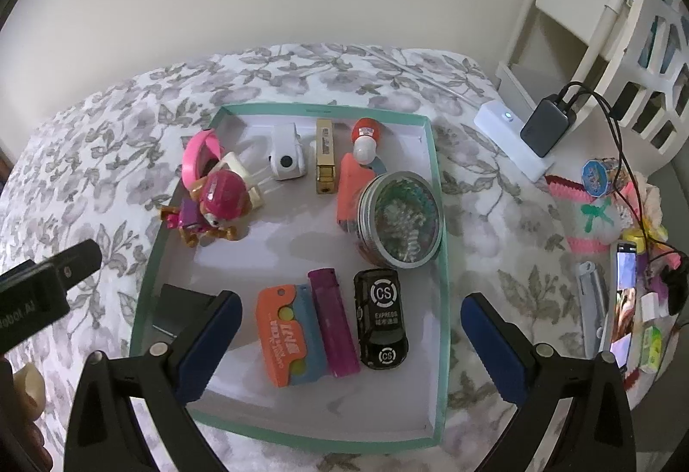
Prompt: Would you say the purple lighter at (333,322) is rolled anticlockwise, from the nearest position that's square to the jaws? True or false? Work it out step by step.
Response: Ends: upper (320,268); lower (346,375)
Axis, lower to upper (right, down, forward): x=-0.23, y=-0.89, z=0.38
Fingers: x=0.01, y=-0.33, z=0.94
Result: True

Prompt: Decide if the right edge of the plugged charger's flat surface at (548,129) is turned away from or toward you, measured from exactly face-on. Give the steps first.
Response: Normal (right, down, forward): x=-0.82, y=0.52, z=-0.23
Result: Toward me

